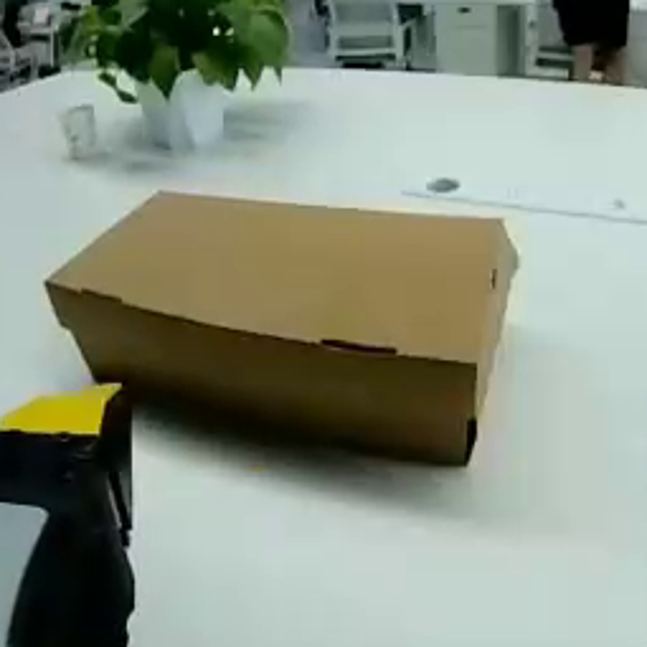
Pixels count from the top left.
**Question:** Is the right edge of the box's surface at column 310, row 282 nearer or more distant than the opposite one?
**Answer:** Nearer.

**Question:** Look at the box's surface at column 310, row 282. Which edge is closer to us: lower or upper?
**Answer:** The lower edge.

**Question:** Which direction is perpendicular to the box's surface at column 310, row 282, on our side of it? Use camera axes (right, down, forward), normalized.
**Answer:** x=-0.11, y=-0.78, z=-0.62

